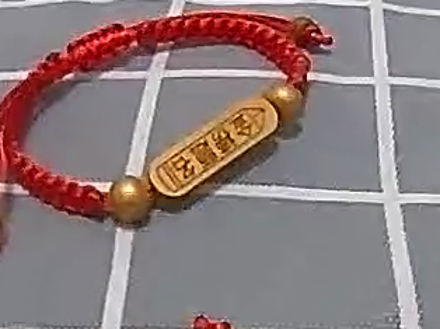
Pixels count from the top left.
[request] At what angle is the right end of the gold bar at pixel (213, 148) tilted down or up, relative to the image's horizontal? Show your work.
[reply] Ends: right (274, 107); left (152, 190)
Result: up by 34 degrees
